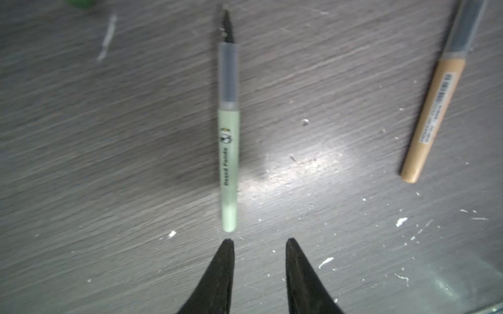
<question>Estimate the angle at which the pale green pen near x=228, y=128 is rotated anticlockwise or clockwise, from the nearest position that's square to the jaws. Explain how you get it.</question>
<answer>Ends: upper x=228, y=10; lower x=229, y=232
Axis, lower to upper (right, down, forward): x=0.04, y=-0.93, z=-0.36
Fingers: x=0.02, y=-0.48, z=0.88
Result: clockwise by 3 degrees</answer>
